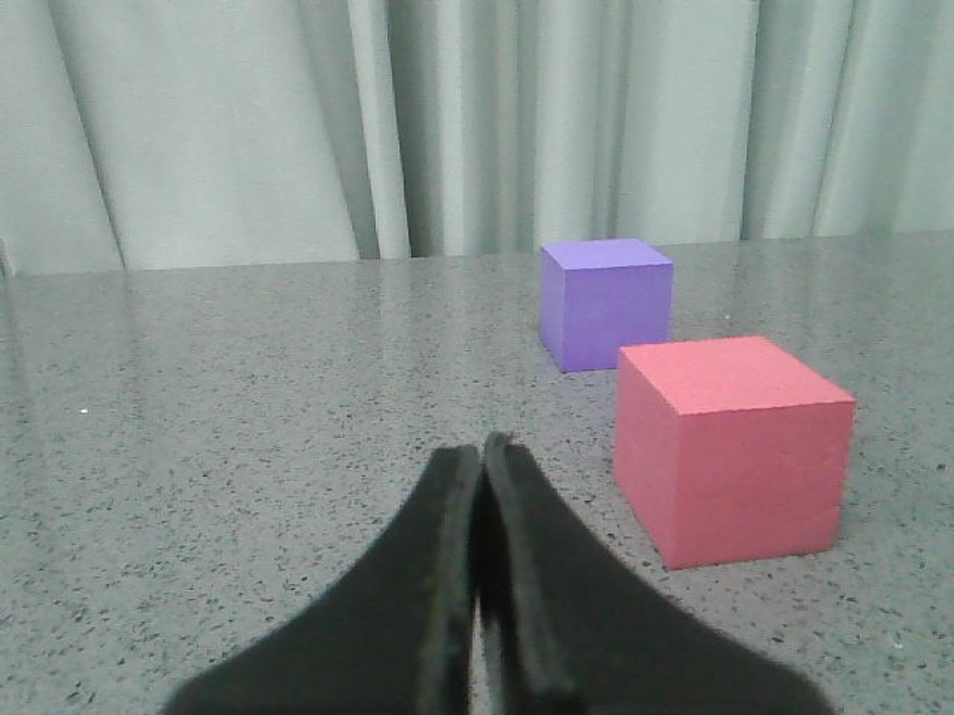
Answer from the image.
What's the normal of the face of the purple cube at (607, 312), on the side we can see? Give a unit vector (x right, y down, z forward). (0.12, 0.39, -0.91)
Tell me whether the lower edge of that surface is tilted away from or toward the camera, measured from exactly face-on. away
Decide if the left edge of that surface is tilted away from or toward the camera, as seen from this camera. toward
